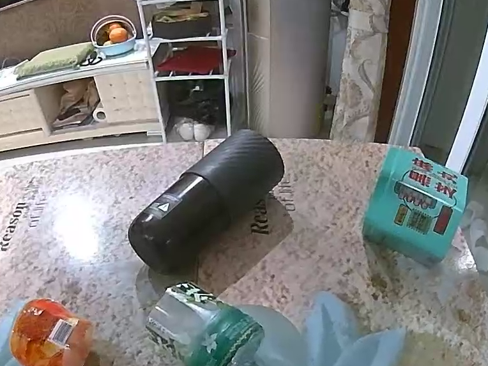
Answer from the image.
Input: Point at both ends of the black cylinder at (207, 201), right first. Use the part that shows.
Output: (274, 144) and (142, 261)
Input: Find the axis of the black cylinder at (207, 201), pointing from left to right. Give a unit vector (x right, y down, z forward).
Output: [0.63, -0.57, 0.53]
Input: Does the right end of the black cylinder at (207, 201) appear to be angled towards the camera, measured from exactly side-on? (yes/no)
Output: no
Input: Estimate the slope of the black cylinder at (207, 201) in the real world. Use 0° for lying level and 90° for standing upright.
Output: 5°
